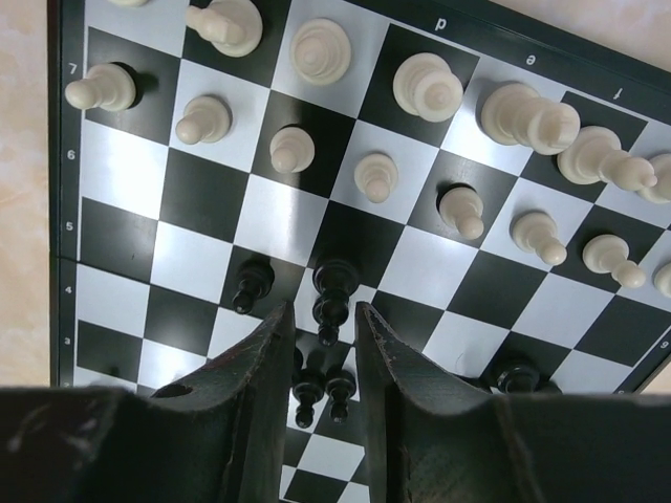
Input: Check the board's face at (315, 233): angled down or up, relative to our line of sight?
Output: Down.
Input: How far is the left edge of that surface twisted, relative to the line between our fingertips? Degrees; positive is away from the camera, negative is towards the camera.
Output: 4
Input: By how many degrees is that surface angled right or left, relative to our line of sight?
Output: Left by 6°.
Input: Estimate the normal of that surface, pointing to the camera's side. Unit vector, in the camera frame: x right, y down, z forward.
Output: [-0.06, 0.45, -0.89]
